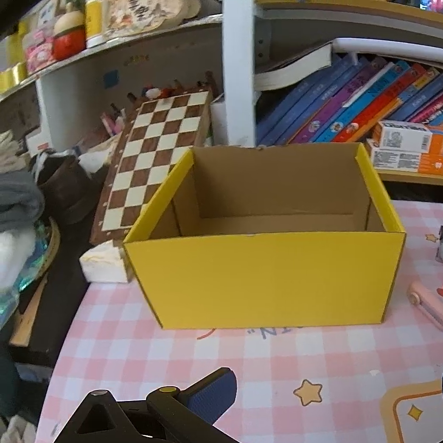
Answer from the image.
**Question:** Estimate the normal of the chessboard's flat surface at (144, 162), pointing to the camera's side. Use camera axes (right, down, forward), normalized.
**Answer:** [-0.23, -0.45, -0.86]

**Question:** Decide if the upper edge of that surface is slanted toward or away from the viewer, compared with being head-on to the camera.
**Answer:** Away from the viewer

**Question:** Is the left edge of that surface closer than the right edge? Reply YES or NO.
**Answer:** NO

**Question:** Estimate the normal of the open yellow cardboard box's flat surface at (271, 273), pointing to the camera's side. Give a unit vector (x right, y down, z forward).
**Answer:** [-0.19, 0.56, -0.81]

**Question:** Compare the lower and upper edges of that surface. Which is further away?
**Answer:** The lower edge

